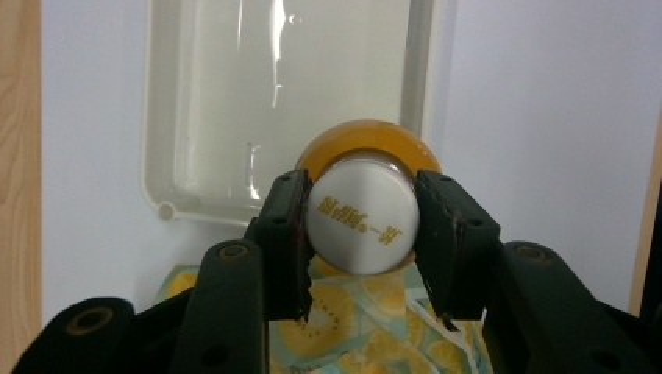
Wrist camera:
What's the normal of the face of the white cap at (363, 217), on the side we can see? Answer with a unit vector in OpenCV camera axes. [-0.10, 0.17, -0.98]
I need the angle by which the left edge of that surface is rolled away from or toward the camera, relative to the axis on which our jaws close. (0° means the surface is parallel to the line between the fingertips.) Away by 6 deg
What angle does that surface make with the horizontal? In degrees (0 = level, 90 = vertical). 5 deg
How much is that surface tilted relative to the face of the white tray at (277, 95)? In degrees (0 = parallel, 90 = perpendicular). 5 deg
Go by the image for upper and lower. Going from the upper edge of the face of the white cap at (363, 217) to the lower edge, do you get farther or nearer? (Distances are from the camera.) Farther
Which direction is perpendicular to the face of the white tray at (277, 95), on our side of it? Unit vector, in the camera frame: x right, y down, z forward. [-0.12, 0.08, -0.99]
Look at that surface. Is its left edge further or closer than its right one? Further
